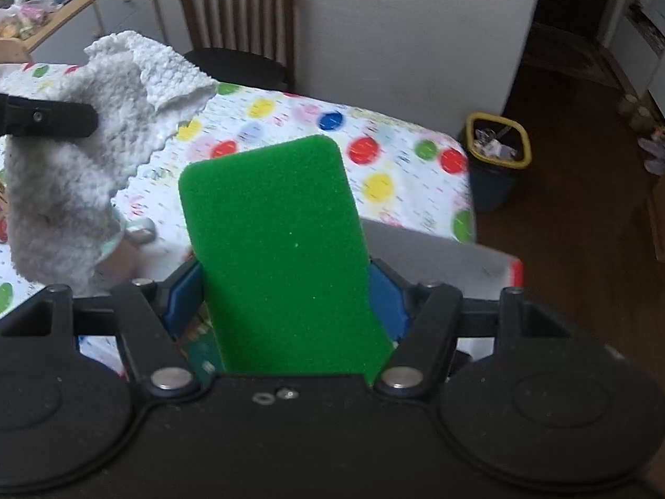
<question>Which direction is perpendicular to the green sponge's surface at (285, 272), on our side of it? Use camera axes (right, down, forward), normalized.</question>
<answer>(0.14, -0.01, -0.99)</answer>
